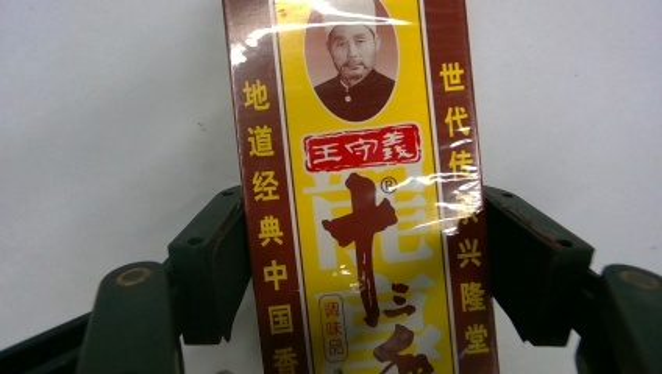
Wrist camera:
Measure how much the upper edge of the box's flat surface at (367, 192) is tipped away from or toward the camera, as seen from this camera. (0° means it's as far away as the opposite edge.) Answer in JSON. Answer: {"direction": "toward", "degrees": 3}
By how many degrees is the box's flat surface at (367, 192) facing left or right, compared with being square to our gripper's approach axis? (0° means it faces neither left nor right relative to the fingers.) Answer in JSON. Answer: {"direction": "right", "degrees": 1}
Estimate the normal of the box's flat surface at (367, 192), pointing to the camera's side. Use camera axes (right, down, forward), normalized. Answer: x=0.02, y=0.03, z=-1.00
